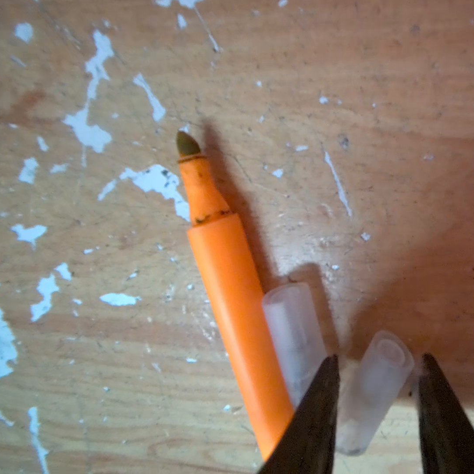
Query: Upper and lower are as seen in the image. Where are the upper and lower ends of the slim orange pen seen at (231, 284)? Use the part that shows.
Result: (184, 131) and (281, 448)
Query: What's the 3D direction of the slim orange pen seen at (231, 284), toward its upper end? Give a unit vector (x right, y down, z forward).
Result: x=-0.29, y=-0.95, z=-0.08
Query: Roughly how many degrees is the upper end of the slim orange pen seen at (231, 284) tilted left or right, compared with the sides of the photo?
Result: left by 17 degrees
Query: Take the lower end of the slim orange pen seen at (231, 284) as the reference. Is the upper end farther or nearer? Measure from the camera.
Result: nearer
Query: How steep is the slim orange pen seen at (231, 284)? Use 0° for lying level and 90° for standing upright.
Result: 3 degrees
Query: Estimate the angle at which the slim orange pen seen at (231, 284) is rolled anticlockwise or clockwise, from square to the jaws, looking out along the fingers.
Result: anticlockwise by 15 degrees
